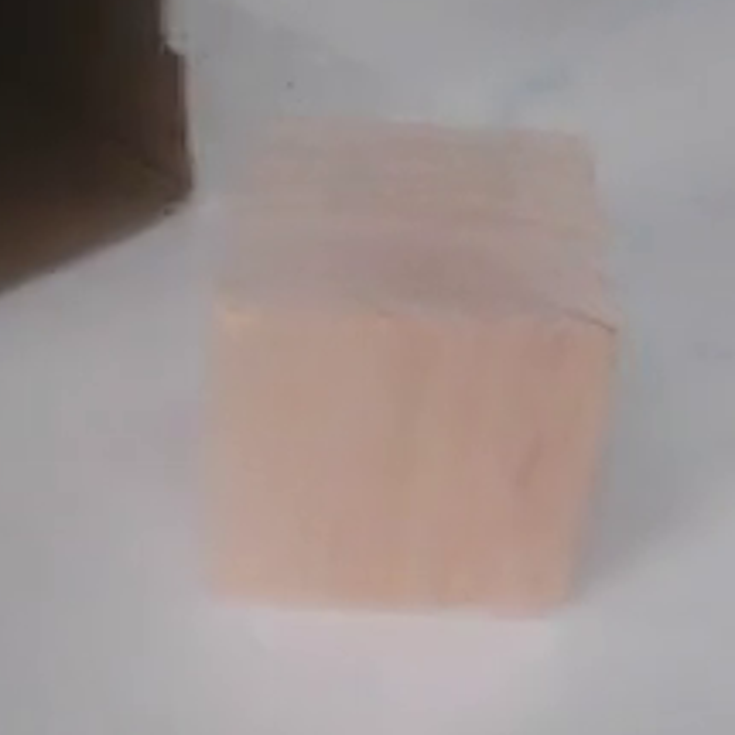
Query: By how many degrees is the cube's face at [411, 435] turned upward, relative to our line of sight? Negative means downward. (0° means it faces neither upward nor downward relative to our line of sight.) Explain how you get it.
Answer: Normal (right, down, forward): [0.00, 0.57, -0.82]
Result: -37
